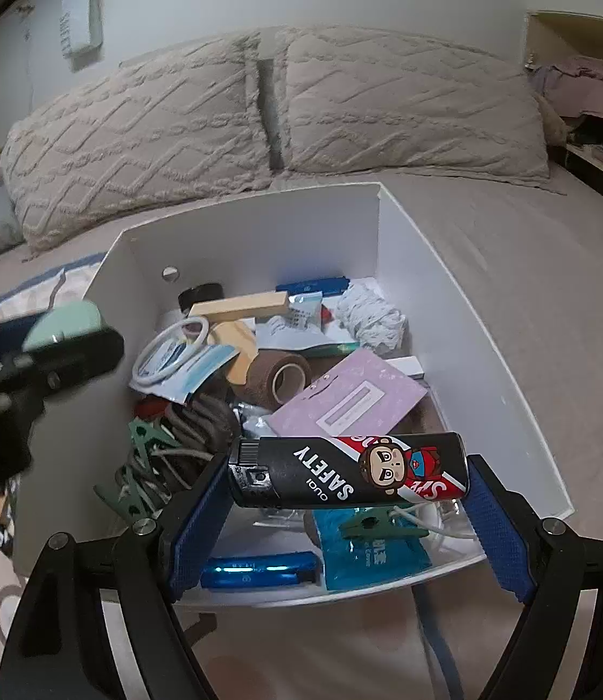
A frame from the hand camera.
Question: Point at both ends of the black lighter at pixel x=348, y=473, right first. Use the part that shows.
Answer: x=467, y=461 and x=229, y=476

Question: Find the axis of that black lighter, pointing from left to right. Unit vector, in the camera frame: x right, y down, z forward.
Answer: (0.99, -0.06, -0.11)

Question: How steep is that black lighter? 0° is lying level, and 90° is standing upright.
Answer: 1°.

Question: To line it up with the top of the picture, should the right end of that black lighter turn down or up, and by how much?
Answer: Turn it down by 4°.

